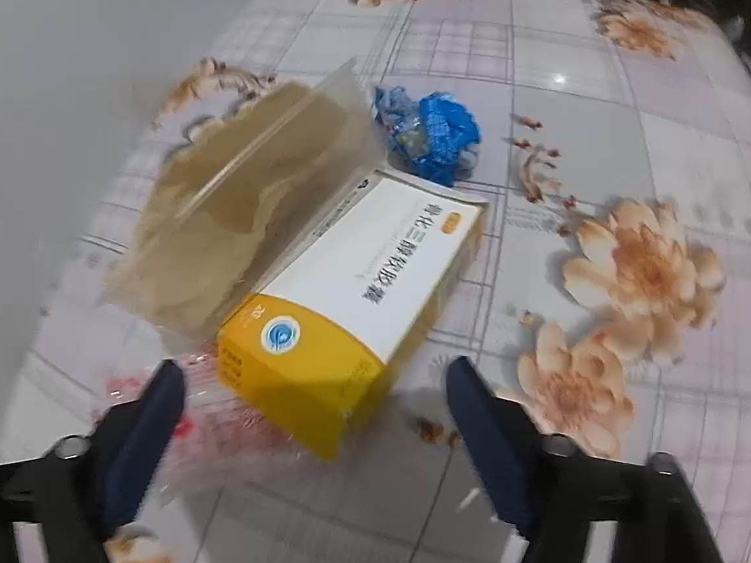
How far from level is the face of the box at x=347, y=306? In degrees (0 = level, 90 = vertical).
8°.
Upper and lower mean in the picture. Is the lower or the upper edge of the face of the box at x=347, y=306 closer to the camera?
Lower.
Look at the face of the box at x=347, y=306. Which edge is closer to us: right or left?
Right.
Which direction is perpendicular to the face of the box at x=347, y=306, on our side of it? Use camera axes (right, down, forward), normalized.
x=-0.08, y=-0.52, z=-0.85
